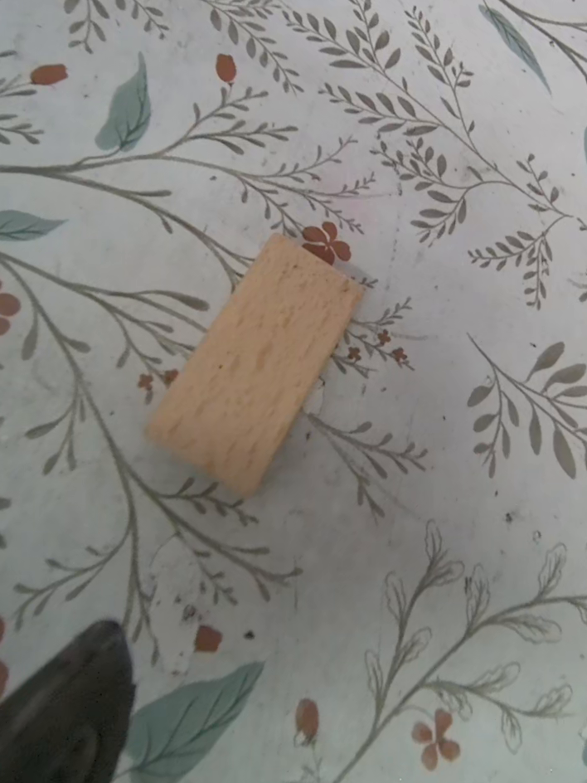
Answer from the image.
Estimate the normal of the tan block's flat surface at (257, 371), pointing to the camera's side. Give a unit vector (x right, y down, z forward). x=0.05, y=-0.20, z=-0.98
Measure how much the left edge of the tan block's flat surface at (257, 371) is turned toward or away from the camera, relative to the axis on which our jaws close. Toward the camera by 13 degrees
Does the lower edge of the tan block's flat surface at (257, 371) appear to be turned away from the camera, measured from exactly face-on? Nope
